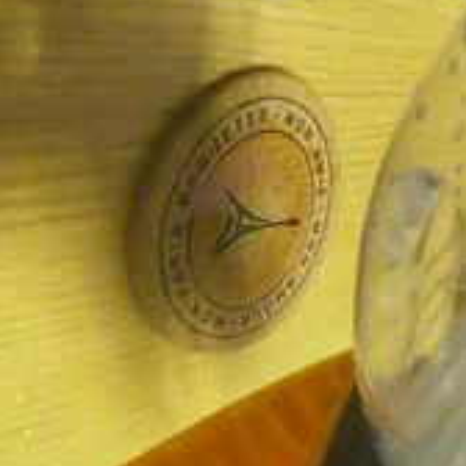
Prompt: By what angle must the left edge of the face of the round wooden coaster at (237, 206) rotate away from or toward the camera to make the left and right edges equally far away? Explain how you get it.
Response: Normal (right, down, forward): x=0.79, y=0.19, z=-0.58
Result: Turn it away from the camera by 54 degrees.

